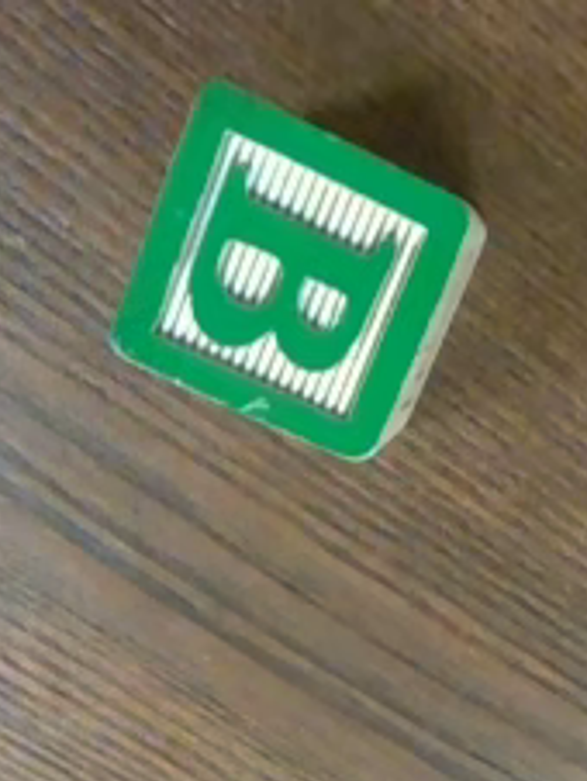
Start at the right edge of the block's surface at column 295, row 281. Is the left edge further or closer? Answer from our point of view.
further
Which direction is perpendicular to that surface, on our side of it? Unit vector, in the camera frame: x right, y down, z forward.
(-0.22, 0.09, -0.97)
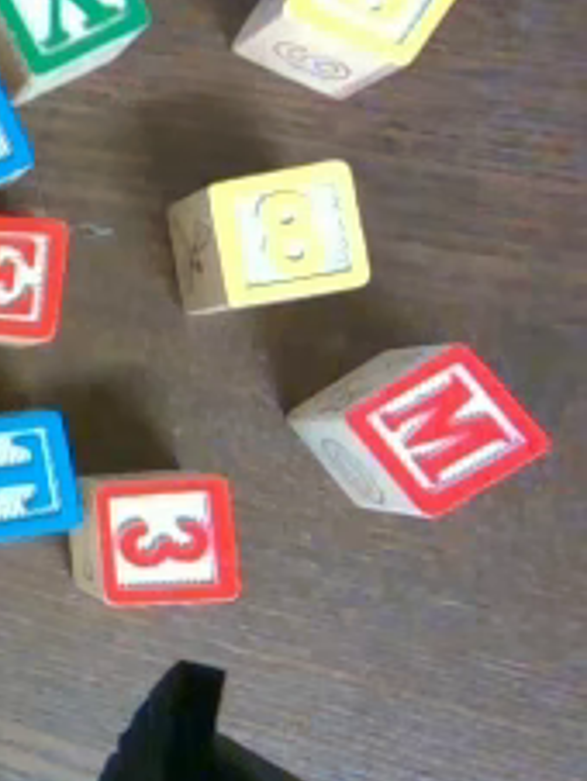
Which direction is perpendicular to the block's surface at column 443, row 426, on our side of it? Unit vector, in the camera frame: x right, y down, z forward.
(0.36, -0.02, -0.93)
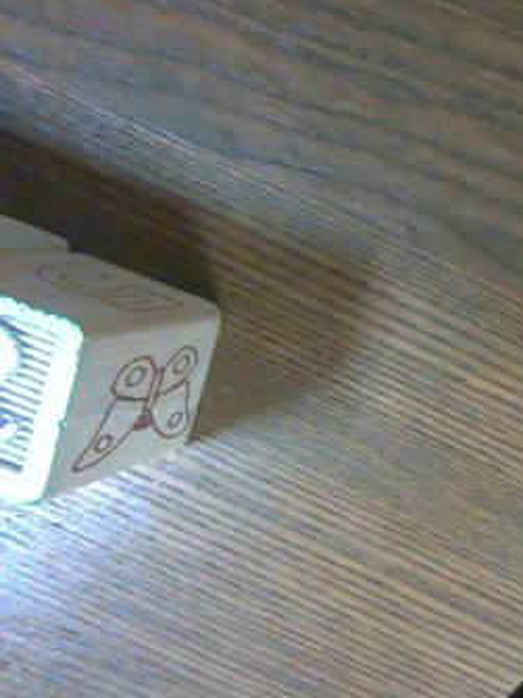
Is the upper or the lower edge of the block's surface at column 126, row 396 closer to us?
the upper edge
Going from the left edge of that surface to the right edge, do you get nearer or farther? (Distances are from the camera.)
farther
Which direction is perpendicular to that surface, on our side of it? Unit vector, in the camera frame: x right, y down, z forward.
(0.81, 0.36, -0.46)
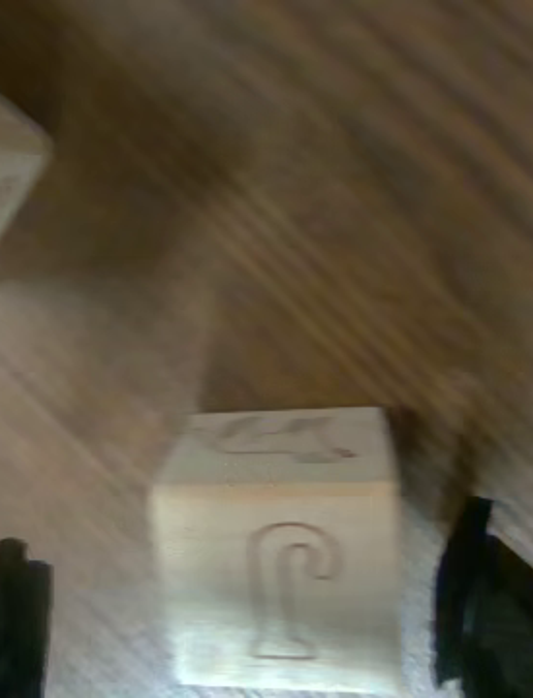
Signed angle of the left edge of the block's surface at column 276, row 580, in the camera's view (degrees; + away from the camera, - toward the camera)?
5
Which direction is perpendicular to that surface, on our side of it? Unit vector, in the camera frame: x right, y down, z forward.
(-0.08, 0.22, -0.97)
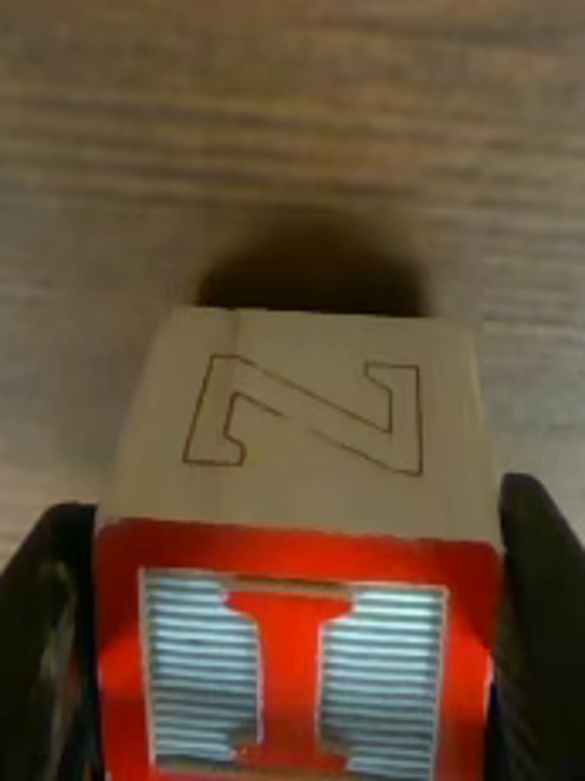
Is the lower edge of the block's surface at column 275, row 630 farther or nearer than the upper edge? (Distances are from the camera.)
farther
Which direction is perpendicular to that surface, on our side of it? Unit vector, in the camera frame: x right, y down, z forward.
(-0.04, 0.52, -0.86)
